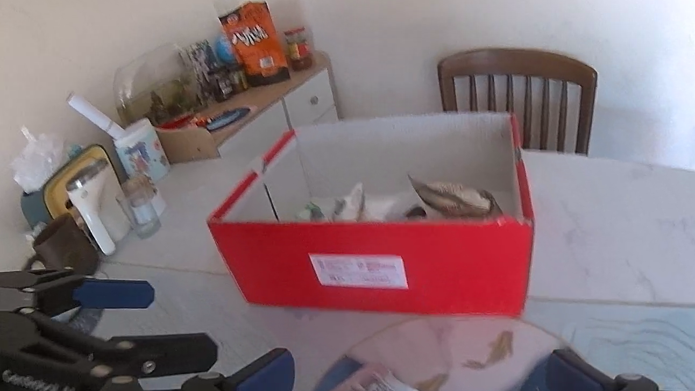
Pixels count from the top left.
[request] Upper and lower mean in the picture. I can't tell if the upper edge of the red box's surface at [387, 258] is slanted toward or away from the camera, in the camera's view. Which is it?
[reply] toward
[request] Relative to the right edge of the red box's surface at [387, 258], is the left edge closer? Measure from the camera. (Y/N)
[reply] N
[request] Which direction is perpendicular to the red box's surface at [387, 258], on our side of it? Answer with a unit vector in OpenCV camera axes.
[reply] x=-0.29, y=0.59, z=-0.75
